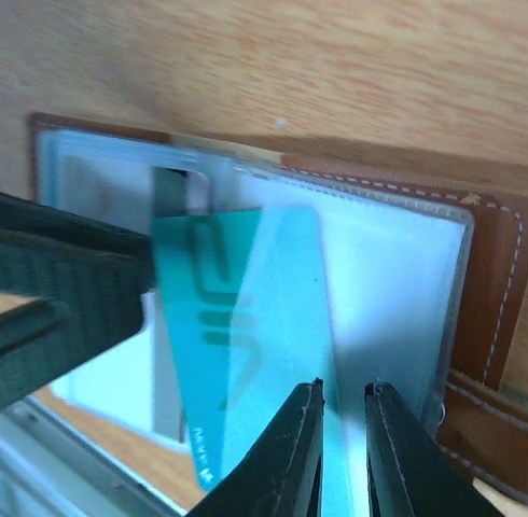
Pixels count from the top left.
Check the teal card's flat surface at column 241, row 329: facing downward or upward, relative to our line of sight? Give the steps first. Normal (right, down, forward): (-0.53, 0.21, -0.82)
Result: downward
